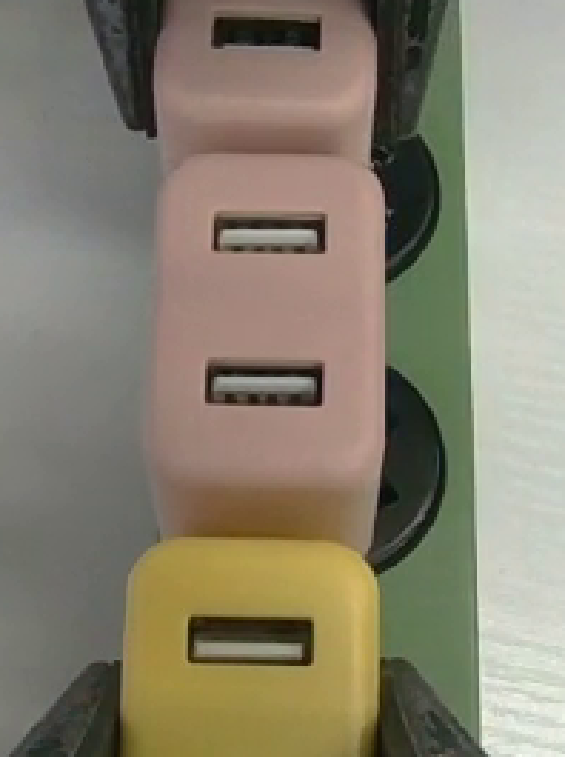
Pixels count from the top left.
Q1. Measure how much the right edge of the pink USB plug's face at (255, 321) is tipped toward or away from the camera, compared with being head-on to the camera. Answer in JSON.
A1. {"direction": "away", "degrees": 1}

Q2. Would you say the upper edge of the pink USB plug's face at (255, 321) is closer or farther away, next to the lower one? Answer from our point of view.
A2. farther away

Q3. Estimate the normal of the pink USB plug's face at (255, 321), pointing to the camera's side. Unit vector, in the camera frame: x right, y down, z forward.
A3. [0.03, -0.41, -0.91]

